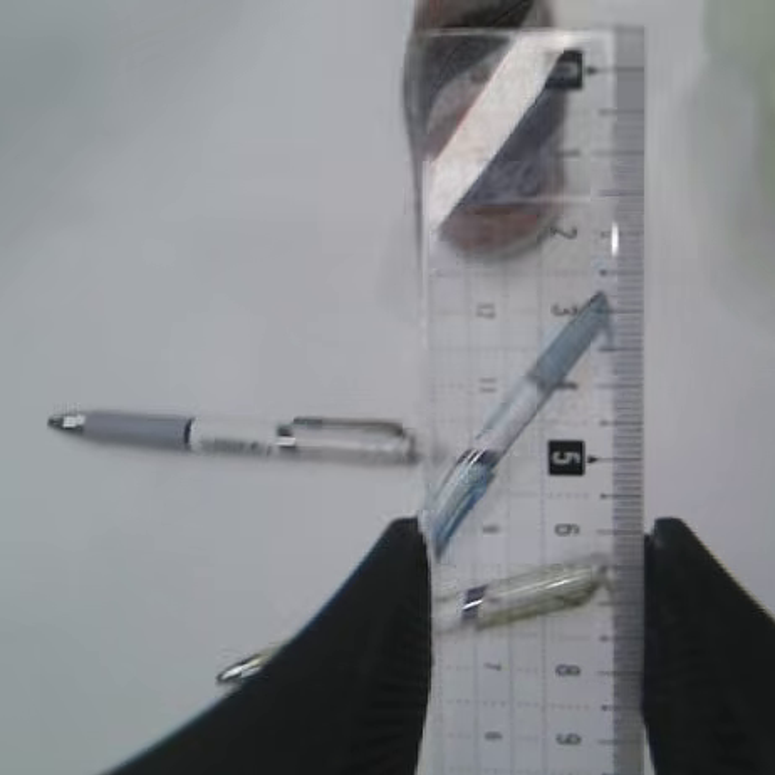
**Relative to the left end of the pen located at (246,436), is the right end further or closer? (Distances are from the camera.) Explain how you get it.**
Ends: right (417,446); left (48,424)
Axis, left to right (right, down, forward): (0.98, 0.06, -0.19)
Result: Closer.

